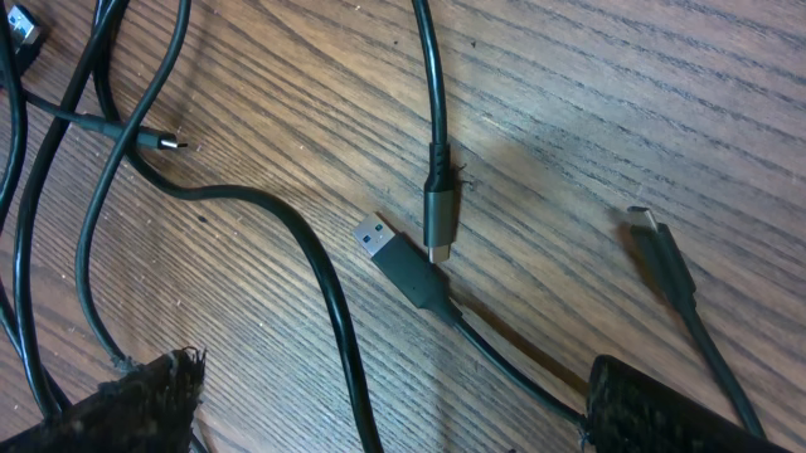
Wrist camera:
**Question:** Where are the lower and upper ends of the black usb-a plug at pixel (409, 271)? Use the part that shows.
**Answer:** (457, 321) and (362, 222)

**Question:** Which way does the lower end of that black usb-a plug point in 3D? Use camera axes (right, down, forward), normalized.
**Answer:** (0.69, 0.71, -0.14)

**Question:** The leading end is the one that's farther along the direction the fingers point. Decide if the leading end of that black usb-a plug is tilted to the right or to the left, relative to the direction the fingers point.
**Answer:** Left

